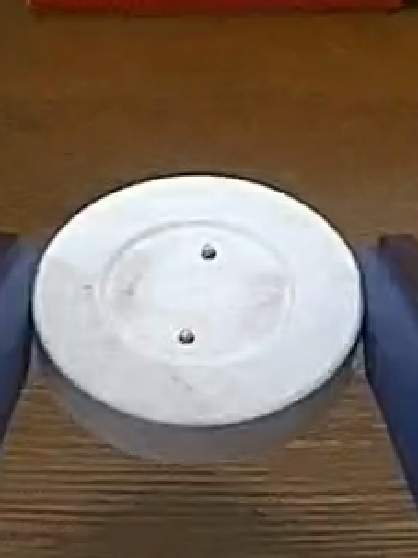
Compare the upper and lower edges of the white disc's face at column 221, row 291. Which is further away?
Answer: The upper edge.
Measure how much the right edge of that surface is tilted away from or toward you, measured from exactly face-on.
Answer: 3 deg toward me.
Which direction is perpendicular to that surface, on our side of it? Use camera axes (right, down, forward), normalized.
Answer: x=-0.05, y=-0.61, z=-0.79
